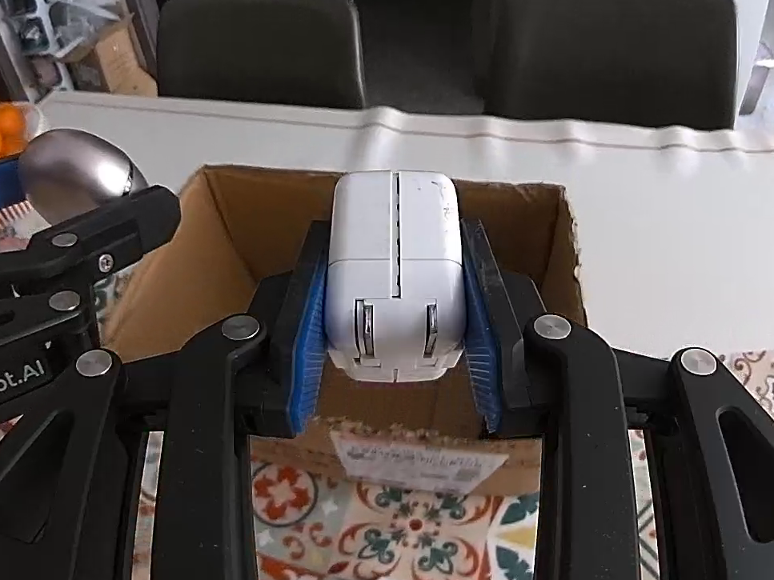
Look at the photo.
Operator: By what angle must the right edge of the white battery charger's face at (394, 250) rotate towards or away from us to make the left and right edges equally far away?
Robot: 0°
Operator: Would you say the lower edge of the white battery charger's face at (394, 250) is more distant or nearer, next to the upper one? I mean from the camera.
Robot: Nearer
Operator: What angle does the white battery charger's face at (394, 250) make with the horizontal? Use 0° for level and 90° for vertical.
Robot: 15°
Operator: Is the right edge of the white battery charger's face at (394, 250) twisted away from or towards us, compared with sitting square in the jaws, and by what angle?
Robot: Towards by 1°
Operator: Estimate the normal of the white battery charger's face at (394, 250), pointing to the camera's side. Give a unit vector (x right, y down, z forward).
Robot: x=-0.02, y=-0.33, z=-0.94
